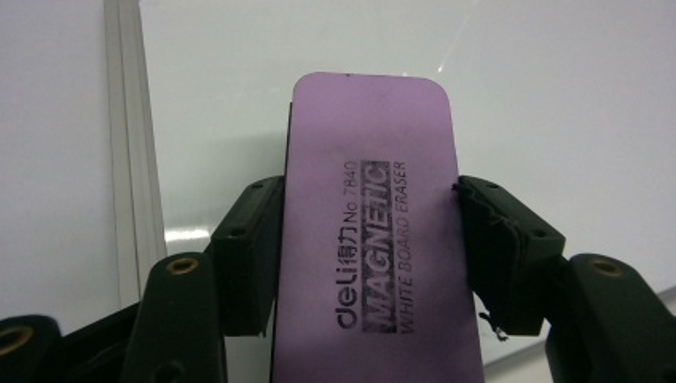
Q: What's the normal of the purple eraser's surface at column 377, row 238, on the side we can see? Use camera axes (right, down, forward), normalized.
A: x=0.07, y=-0.38, z=-0.92
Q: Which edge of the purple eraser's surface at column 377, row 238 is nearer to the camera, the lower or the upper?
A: lower
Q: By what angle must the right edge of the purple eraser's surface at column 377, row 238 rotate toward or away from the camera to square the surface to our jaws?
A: turn it toward the camera by 4°
